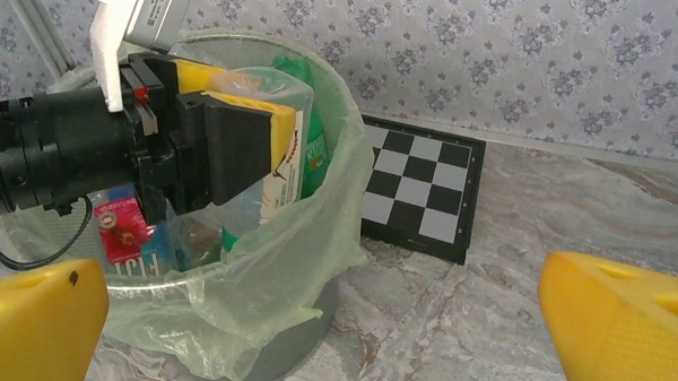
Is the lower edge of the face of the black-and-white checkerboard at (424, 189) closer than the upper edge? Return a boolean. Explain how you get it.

Normal (right, down, forward): x=-0.03, y=-0.60, z=-0.80
Result: true

